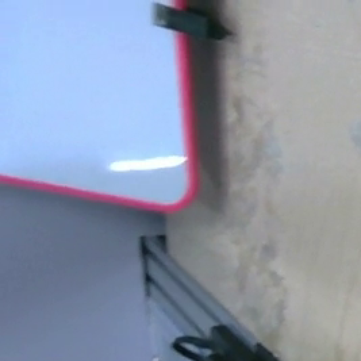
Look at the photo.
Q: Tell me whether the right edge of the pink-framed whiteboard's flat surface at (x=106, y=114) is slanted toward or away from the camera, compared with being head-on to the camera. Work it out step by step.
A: Normal (right, down, forward): x=-0.44, y=0.30, z=-0.85
Result: Toward the camera
